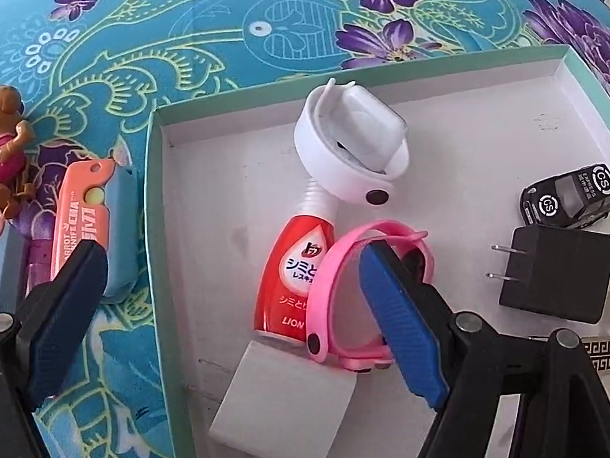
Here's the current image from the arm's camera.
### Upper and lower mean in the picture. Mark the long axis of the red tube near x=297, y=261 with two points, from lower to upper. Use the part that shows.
x=265, y=335 and x=327, y=186

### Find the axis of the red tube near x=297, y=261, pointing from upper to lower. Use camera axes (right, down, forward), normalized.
[-0.34, 0.85, -0.39]

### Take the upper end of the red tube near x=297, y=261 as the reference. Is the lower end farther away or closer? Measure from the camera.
closer

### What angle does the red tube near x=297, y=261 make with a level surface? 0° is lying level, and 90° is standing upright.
3°

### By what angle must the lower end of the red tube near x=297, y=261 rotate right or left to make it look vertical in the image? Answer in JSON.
{"turn": "right", "degrees": 23}

